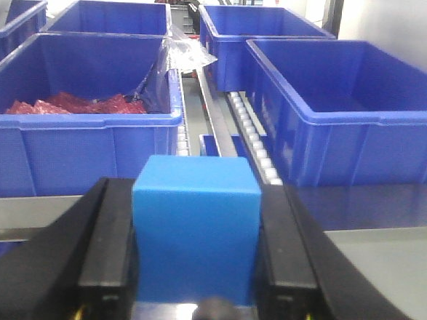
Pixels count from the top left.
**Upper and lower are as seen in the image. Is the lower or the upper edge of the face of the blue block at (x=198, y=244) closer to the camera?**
upper

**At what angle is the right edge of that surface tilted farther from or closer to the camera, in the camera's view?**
0°

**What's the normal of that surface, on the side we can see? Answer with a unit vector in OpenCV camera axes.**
(0.04, 0.52, -0.85)

